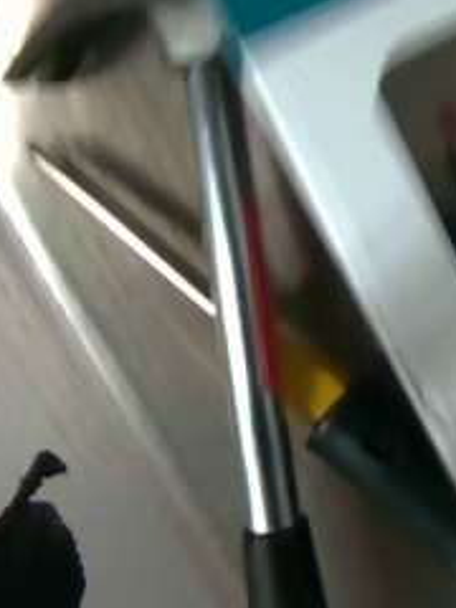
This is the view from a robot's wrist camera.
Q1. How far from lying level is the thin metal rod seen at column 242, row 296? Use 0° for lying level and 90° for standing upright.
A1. 6 deg

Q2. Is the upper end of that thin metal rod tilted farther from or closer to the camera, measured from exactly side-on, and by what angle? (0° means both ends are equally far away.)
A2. closer to the camera by 8 deg

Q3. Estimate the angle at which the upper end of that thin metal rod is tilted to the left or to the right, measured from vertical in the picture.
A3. to the left by 7 deg

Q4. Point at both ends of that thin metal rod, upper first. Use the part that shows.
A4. column 212, row 59 and column 273, row 532

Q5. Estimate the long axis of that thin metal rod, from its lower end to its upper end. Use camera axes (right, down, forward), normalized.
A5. [-0.13, -0.98, -0.14]

